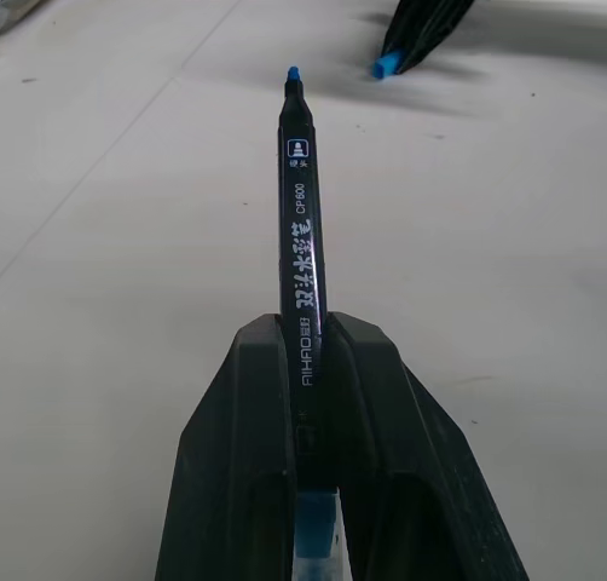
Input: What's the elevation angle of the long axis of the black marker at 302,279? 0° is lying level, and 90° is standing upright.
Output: 9 degrees.
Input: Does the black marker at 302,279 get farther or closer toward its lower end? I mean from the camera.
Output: Closer.
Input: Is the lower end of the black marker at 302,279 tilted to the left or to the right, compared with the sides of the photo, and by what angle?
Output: 2 degrees right.
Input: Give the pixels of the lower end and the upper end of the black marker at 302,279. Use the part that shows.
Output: 309,488 and 293,67
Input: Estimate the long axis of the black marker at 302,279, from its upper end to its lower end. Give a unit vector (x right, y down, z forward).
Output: (0.03, 0.90, -0.43)
